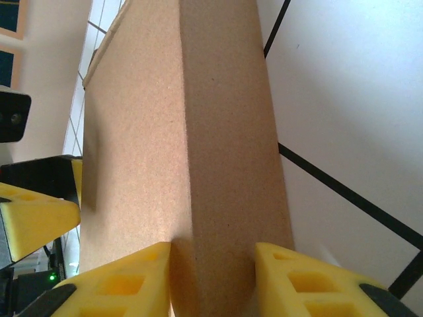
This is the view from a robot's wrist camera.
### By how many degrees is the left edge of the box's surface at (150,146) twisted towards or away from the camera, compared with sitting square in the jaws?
51 degrees away.

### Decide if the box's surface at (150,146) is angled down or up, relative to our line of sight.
Up.

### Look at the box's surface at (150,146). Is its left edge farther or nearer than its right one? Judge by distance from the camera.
Farther.

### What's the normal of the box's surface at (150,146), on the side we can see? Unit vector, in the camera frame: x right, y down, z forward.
[-0.79, -0.09, -0.61]

